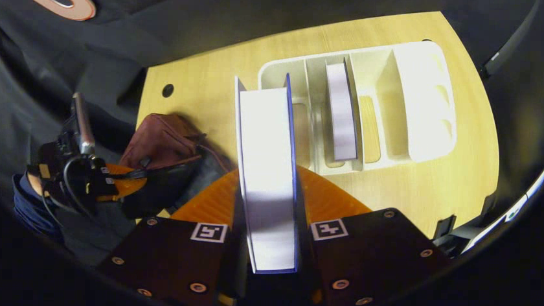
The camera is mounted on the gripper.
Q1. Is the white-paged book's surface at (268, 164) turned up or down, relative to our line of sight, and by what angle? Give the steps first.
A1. Normal (right, down, forward): x=-0.03, y=0.04, z=-1.00
Result: down by 6°

